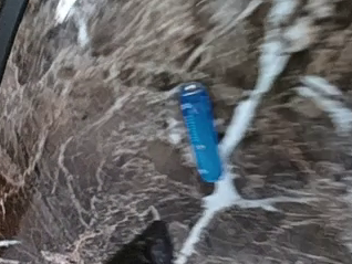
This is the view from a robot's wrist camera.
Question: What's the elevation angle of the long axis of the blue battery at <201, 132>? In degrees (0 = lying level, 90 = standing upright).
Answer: 2°

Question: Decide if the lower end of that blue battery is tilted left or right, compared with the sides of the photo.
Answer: right

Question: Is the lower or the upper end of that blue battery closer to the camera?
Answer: the upper end

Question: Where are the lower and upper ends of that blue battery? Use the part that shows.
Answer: <213, 182> and <191, 82>

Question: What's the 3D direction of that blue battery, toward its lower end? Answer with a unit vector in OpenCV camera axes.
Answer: x=0.21, y=0.86, z=0.46

